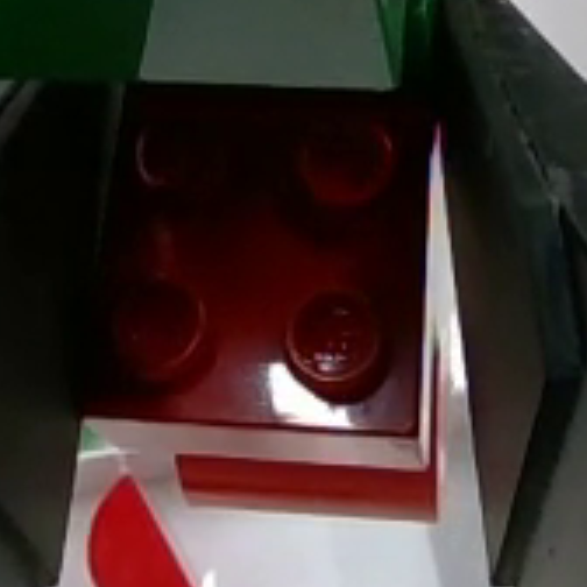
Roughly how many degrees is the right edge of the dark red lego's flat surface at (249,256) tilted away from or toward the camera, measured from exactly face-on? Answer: 7 deg toward the camera
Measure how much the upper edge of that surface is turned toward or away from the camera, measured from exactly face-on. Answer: 11 deg away from the camera
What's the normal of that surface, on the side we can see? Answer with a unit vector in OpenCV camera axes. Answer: x=-0.09, y=-0.16, z=-0.98
